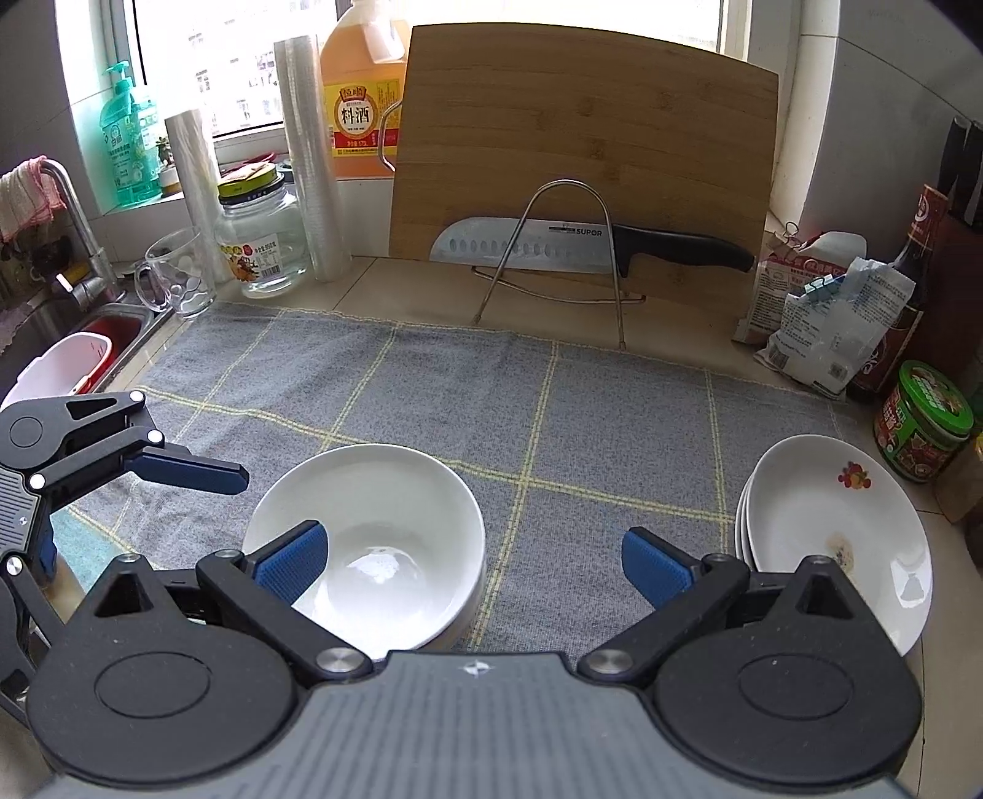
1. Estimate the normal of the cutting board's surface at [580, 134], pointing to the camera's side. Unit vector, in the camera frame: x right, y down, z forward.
[-0.22, 0.36, -0.91]
